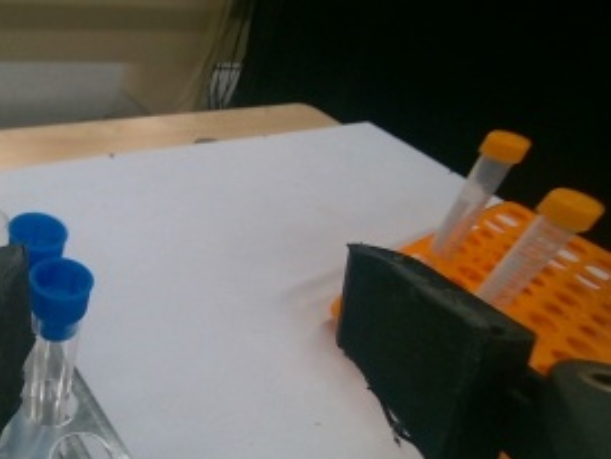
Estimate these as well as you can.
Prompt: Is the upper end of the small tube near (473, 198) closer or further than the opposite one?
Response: closer

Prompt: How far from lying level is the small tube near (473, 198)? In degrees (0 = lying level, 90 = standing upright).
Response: 85°

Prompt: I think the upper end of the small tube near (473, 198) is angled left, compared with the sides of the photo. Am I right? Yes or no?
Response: no

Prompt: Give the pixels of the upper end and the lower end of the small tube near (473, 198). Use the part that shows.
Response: (513, 133) and (436, 257)

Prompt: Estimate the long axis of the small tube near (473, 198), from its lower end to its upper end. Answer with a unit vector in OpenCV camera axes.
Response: x=0.31, y=-0.83, z=-0.47

